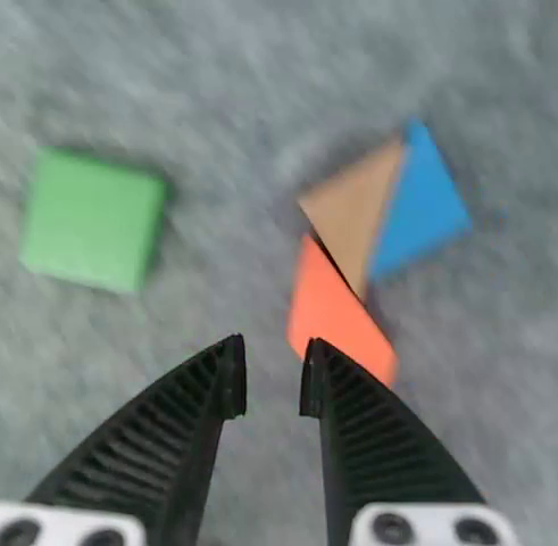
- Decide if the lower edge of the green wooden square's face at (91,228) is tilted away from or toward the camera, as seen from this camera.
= Away
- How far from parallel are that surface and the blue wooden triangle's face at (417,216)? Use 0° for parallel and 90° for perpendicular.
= 3°
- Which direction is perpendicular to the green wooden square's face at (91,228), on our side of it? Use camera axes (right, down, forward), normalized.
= (0.00, 0.26, -0.96)
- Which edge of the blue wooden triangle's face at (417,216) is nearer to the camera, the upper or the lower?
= Upper
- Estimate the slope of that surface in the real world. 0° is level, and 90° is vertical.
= 1°
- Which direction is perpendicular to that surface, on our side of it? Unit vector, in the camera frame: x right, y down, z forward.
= (0.03, 0.30, -0.95)
